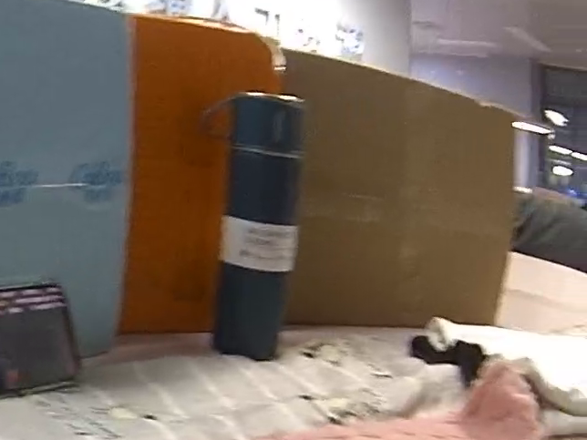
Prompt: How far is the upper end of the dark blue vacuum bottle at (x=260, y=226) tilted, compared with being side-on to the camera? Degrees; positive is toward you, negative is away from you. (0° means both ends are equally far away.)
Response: 6

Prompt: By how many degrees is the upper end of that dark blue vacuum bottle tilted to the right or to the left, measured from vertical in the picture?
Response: 4 degrees right

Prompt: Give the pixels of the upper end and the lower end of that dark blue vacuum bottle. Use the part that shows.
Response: (x=265, y=93) and (x=245, y=357)

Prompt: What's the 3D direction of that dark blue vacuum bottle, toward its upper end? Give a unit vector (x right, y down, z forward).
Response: (0.11, -0.99, -0.09)

